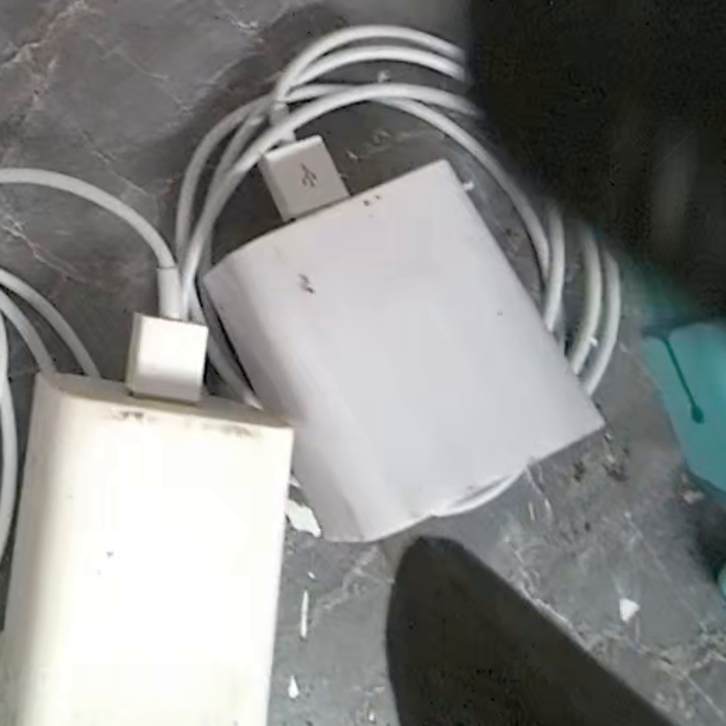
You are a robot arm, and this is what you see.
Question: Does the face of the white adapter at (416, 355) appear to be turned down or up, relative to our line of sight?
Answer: up

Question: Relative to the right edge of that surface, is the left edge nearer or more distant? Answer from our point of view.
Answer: nearer

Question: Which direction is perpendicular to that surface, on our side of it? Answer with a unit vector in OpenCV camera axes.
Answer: x=0.40, y=-0.12, z=-0.91

